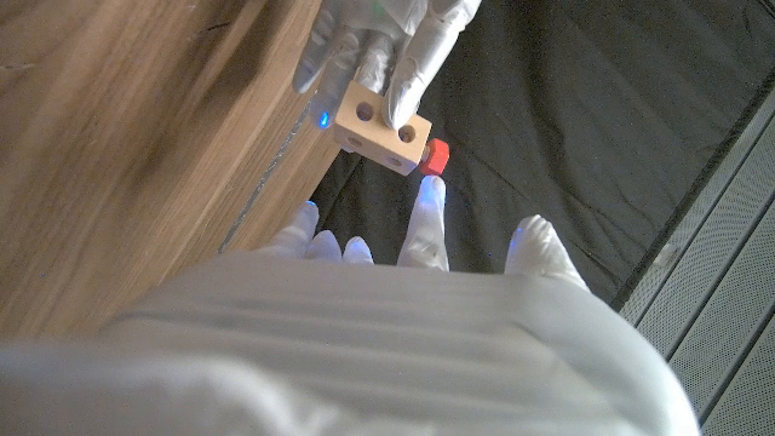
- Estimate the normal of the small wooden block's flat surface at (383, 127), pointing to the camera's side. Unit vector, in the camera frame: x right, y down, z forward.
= [0.14, -0.22, -0.97]
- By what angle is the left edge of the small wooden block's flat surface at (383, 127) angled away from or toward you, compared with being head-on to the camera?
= toward me by 8 deg
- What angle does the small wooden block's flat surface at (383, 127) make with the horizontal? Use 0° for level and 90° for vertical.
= 89 deg
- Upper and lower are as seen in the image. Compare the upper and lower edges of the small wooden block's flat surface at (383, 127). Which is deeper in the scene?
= the upper edge
